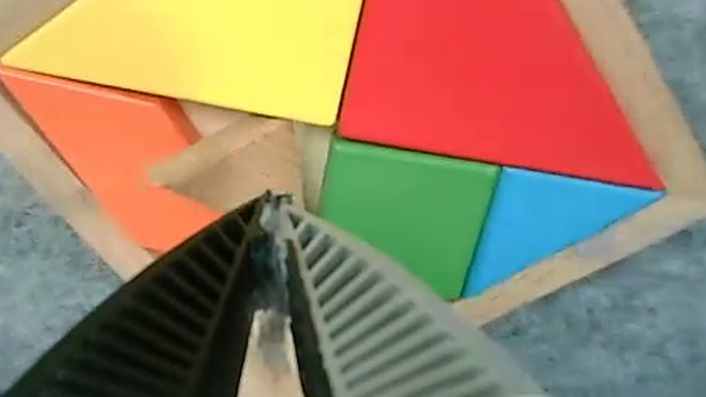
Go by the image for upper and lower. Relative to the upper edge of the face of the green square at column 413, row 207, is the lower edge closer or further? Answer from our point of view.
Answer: further
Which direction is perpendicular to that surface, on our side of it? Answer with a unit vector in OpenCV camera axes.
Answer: (0.04, 0.54, -0.84)
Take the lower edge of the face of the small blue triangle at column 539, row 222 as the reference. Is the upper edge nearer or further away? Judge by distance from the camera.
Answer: nearer
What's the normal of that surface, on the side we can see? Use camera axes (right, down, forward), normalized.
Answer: (0.04, 0.54, -0.84)
